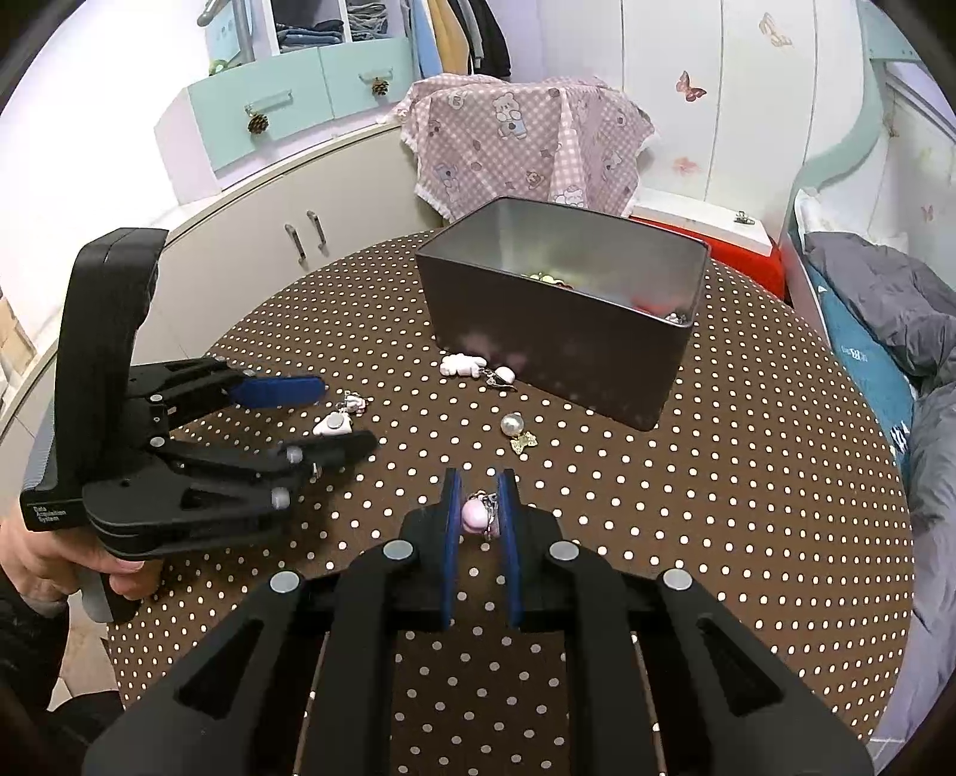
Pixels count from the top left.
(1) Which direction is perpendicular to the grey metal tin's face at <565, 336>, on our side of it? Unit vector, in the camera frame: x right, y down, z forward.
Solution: (-0.55, 0.66, -0.51)
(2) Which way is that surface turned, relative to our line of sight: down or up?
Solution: Down
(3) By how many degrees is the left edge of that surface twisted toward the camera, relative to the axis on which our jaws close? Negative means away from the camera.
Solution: -34
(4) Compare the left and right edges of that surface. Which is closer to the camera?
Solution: Right
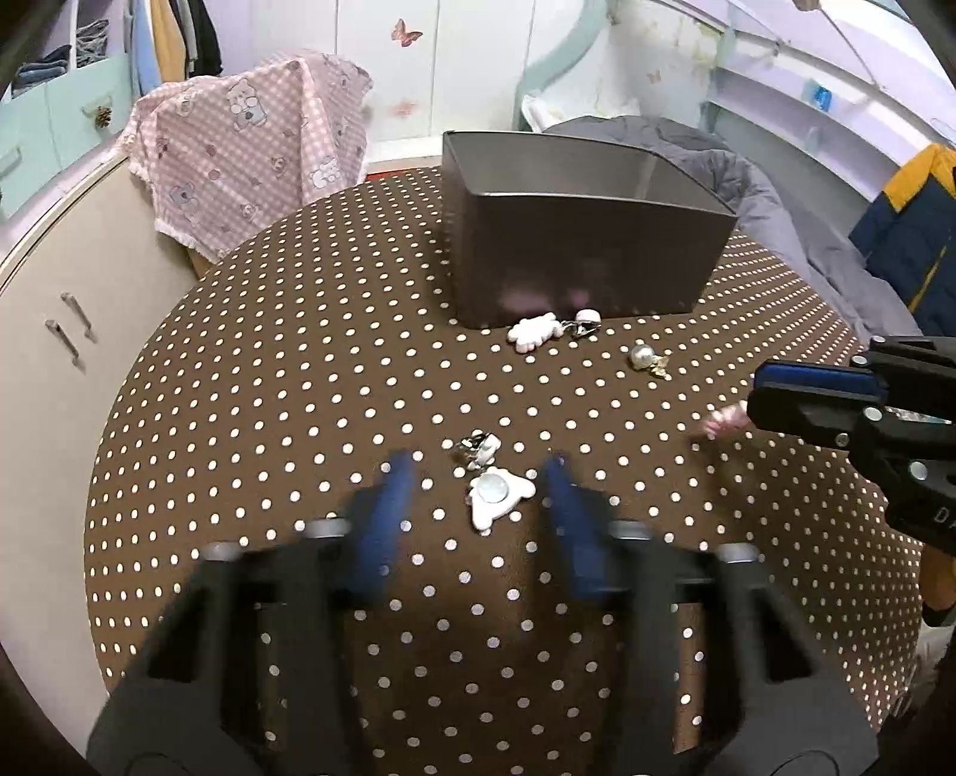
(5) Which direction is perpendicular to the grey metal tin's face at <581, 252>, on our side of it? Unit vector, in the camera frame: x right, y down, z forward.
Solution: (0.19, 0.80, -0.57)
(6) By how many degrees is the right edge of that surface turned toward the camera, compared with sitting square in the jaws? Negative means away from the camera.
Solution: -11
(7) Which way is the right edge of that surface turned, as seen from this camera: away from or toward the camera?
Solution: Away
